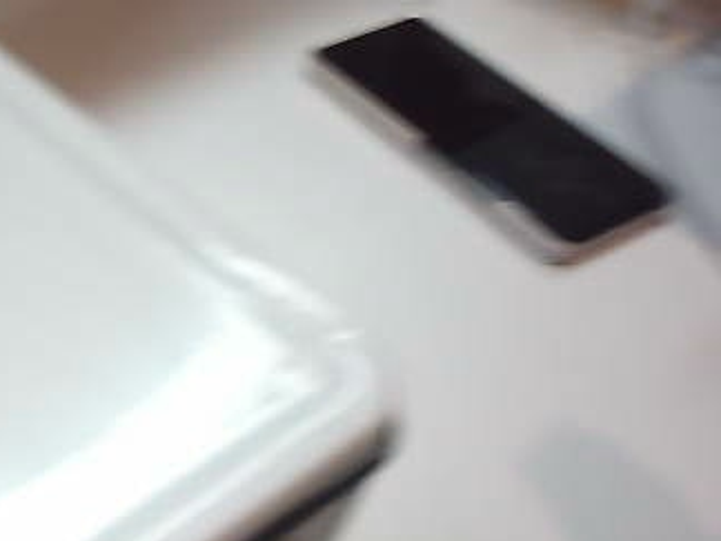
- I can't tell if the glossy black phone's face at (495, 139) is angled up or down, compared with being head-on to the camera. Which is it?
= up
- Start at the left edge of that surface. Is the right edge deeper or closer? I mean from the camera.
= deeper
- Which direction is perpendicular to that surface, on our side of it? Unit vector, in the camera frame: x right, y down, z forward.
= (0.25, -0.72, -0.64)
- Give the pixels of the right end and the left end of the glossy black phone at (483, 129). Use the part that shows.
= (630, 242) and (340, 19)
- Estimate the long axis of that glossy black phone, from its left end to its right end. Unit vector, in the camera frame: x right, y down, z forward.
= (0.65, 0.62, -0.44)
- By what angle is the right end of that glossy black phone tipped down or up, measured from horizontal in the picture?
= down by 38°
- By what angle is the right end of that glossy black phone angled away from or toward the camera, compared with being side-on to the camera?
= toward by 27°
